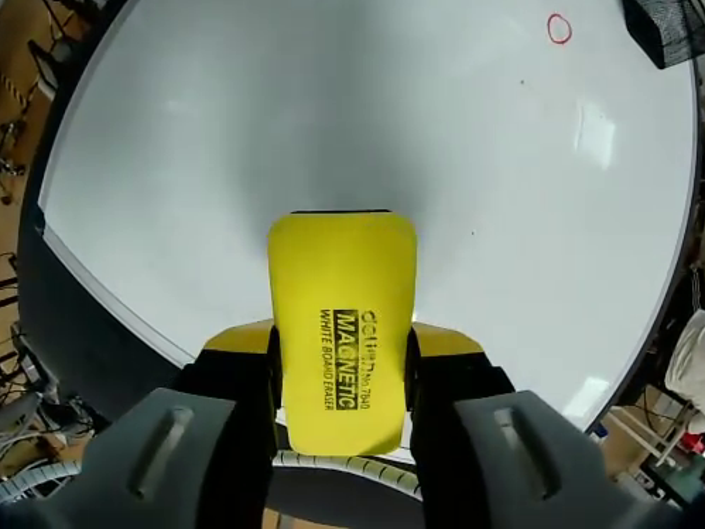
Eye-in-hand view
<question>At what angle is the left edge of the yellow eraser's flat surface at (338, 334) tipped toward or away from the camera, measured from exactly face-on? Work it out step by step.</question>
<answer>Normal (right, down, forward): [0.05, 0.22, -0.97]
Result: 0 degrees.</answer>
